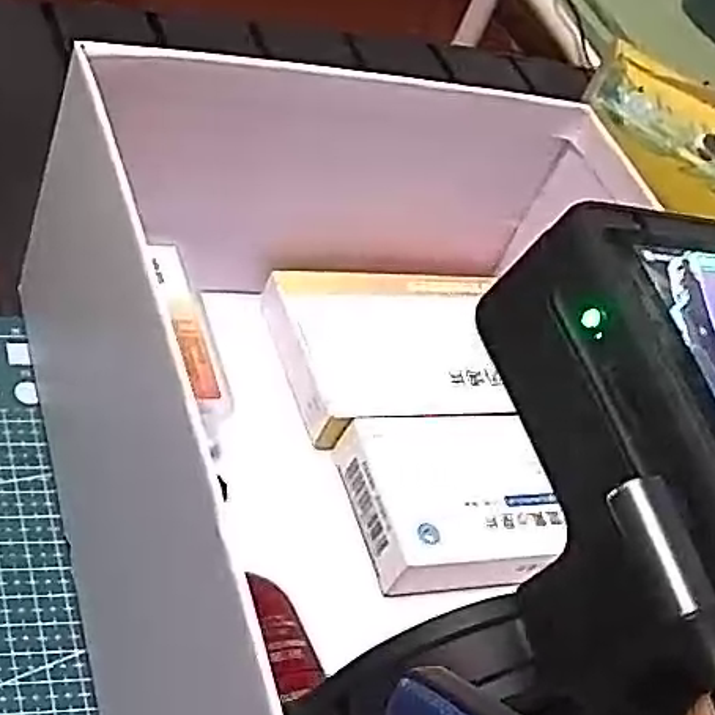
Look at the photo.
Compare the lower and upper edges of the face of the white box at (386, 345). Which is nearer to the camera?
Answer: lower
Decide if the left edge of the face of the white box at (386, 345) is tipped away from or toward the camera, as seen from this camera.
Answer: toward
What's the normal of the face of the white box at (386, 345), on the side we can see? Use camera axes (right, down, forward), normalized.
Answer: x=0.36, y=-0.66, z=-0.66
